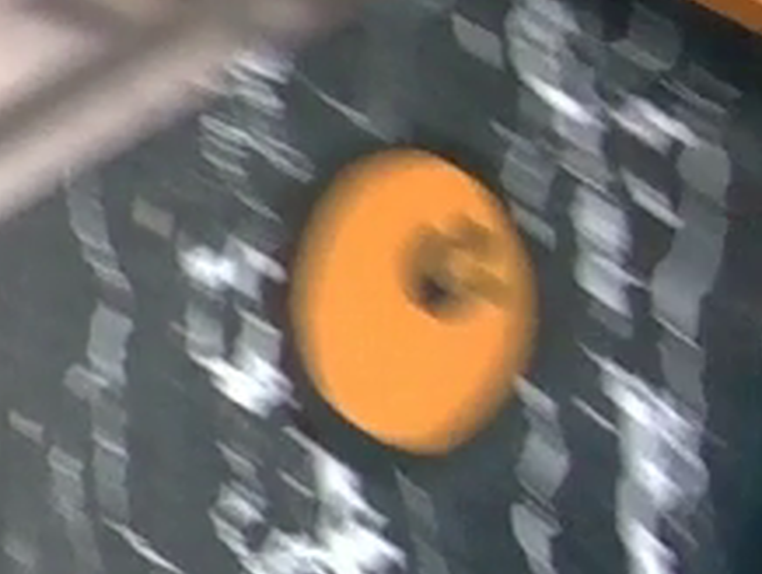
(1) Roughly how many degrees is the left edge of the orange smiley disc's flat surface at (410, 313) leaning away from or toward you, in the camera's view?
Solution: 50 degrees toward
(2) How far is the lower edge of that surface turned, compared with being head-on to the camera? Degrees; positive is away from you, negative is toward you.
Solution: -4
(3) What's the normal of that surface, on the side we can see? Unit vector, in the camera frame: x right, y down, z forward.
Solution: (0.76, -0.06, -0.65)
